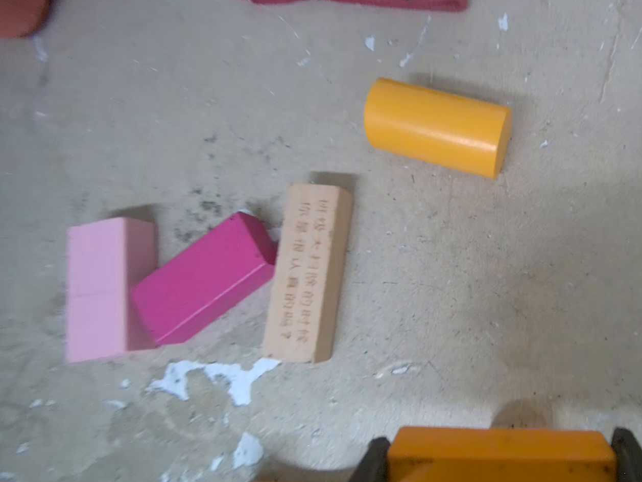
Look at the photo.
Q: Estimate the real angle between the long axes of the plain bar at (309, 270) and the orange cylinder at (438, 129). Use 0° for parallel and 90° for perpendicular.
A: 80°
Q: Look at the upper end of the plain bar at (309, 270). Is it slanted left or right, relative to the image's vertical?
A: right
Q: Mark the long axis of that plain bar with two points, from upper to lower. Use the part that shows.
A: (325, 183) and (292, 362)
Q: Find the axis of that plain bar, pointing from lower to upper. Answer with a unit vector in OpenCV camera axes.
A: [0.18, -0.98, 0.12]
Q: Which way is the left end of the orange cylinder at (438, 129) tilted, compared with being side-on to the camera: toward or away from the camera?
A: away
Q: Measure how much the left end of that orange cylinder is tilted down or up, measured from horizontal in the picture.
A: up by 15°
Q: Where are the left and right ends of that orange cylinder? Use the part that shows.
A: (364, 109) and (507, 148)
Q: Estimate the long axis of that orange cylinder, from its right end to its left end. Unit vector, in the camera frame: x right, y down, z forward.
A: [-0.80, -0.27, 0.54]
